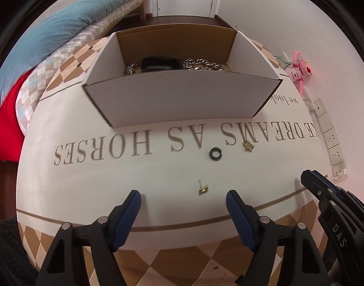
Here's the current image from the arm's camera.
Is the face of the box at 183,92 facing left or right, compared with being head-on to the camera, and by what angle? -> 10 degrees right
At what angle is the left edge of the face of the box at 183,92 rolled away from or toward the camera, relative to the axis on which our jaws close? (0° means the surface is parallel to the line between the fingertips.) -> 7 degrees toward the camera
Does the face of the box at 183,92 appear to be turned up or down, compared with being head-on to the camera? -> down
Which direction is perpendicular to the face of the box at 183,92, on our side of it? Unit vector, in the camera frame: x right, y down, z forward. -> [0.11, 0.92, -0.38]
